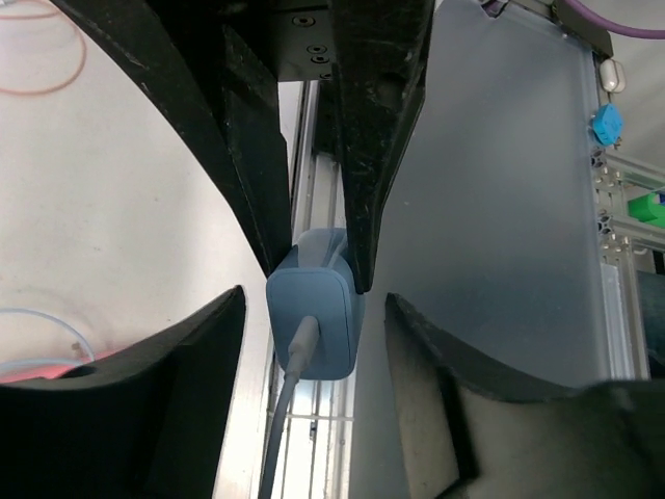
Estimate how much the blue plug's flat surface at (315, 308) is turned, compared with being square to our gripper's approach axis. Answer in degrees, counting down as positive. -32
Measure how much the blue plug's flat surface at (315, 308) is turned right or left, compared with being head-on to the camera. 11 deg left
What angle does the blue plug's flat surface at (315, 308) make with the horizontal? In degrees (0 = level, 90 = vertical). 42 deg
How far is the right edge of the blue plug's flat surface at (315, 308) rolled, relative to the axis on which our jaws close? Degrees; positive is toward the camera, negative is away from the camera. 7
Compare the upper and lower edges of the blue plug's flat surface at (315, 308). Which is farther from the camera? lower
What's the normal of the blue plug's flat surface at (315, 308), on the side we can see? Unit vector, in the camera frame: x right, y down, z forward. x=-0.14, y=0.30, z=-0.94
